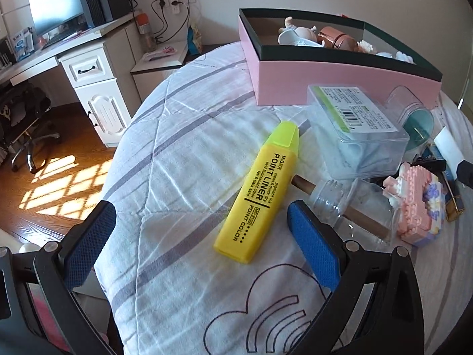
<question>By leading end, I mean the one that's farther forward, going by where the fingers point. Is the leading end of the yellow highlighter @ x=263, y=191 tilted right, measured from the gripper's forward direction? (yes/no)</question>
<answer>yes</answer>
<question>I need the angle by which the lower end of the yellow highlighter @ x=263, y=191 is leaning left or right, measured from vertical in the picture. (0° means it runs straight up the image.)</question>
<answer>24° left</answer>
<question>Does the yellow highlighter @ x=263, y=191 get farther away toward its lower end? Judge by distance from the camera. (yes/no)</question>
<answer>no</answer>
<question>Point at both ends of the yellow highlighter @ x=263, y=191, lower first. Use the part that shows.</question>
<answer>x=230, y=258 and x=290, y=121</answer>
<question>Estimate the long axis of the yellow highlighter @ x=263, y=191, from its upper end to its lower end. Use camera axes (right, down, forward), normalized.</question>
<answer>(-0.41, 0.76, -0.50)</answer>
